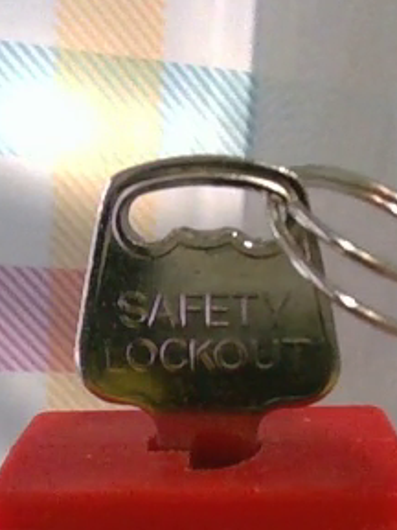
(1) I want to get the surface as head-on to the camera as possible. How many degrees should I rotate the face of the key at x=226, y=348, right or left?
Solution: turn it right by 13°
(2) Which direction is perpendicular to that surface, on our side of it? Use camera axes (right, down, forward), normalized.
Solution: x=-0.27, y=-0.24, z=-0.93
